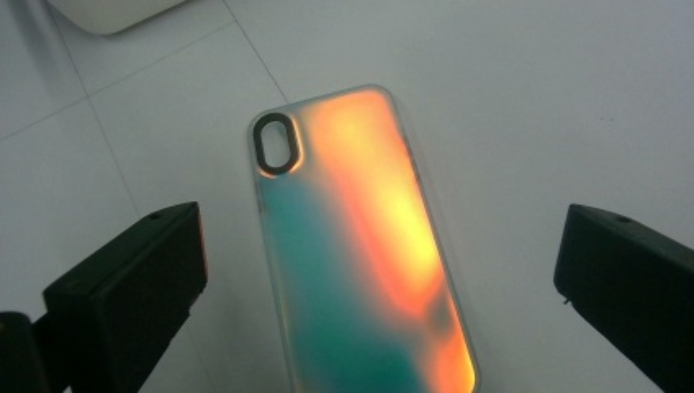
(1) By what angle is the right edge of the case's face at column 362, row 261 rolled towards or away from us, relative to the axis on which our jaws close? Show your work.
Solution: Normal (right, down, forward): x=-0.05, y=-0.26, z=-0.96
Line between the fingertips: x=1.00, y=0.01, z=0.01
Result: 3 degrees towards
